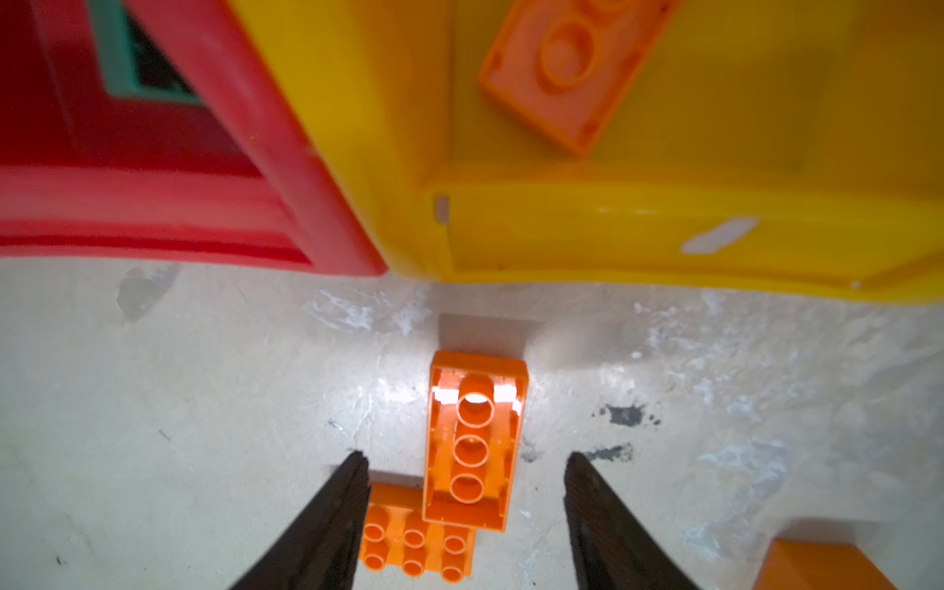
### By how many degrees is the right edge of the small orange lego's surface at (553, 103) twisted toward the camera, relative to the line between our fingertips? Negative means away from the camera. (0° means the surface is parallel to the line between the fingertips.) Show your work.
Normal (right, down, forward): x=-0.04, y=0.26, z=-0.96
Line between the fingertips: x=1.00, y=0.00, z=0.03
Result: 4

